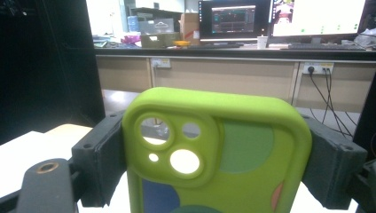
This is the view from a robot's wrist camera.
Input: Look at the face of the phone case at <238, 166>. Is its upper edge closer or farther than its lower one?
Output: closer
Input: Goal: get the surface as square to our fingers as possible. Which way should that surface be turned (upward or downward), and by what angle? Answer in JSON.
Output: {"turn": "down", "degrees": 3}
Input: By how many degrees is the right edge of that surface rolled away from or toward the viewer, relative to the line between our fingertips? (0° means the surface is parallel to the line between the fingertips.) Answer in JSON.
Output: {"direction": "toward", "degrees": 6}
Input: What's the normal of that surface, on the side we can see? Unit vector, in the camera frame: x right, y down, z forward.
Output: (-0.11, 0.26, -0.96)
